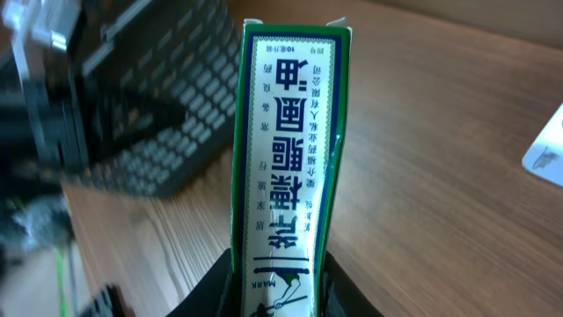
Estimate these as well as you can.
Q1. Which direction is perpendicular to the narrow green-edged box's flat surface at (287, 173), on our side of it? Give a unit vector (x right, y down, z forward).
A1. (0.00, 0.05, -1.00)

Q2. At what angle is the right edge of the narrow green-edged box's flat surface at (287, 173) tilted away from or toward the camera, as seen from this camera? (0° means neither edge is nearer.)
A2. away from the camera by 1 degree

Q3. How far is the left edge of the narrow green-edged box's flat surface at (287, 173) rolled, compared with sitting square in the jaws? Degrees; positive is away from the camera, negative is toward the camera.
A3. 0

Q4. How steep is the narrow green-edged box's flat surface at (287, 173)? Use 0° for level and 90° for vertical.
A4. 37 degrees

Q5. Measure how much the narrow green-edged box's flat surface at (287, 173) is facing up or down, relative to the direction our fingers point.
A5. up by 22 degrees

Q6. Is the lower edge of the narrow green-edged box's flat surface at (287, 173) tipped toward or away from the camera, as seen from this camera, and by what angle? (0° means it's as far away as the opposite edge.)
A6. away from the camera by 6 degrees

